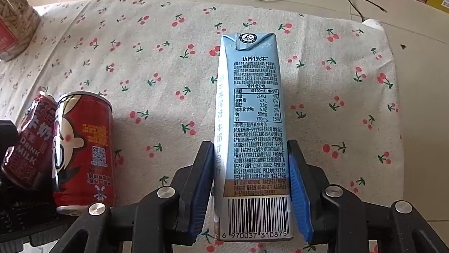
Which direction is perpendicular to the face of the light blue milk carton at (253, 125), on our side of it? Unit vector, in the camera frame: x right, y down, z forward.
x=-0.08, y=-0.40, z=-0.91
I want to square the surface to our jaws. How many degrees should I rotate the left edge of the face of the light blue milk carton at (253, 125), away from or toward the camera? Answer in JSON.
{"turn": "none", "degrees": 0}
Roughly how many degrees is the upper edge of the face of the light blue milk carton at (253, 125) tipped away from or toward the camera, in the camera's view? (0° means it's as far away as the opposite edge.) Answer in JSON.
{"direction": "away", "degrees": 24}
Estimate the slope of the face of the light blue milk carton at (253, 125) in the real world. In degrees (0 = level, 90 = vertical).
4°
